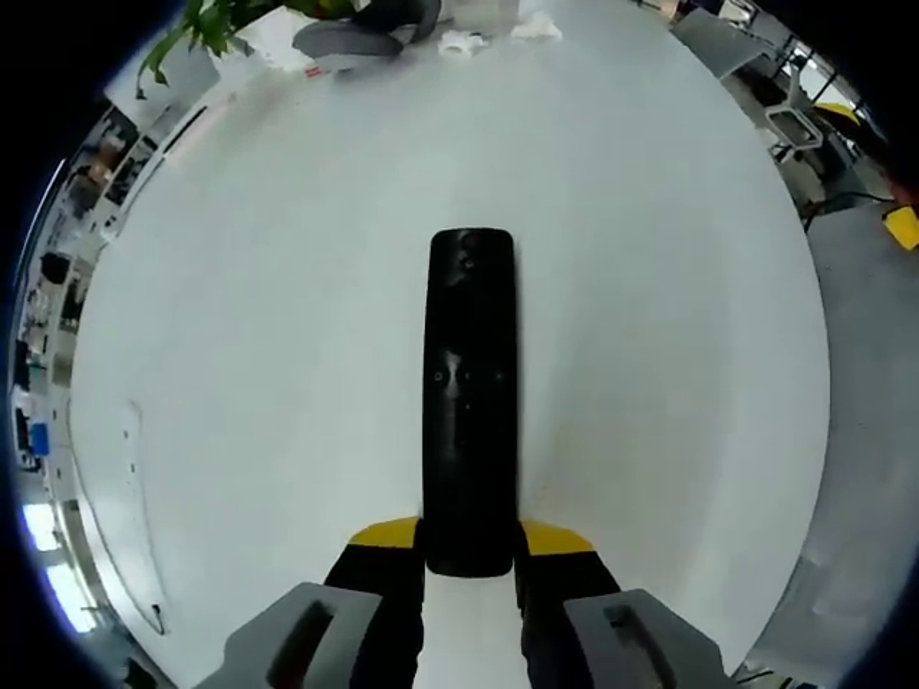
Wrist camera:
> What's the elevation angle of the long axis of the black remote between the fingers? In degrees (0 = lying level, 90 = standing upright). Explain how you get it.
Ends: upper (477, 228); lower (470, 577)
Axis, lower to upper (right, down, forward): x=0.03, y=-0.97, z=0.22
Up: x=-0.09, y=-0.20, z=-0.97
Result: 1°
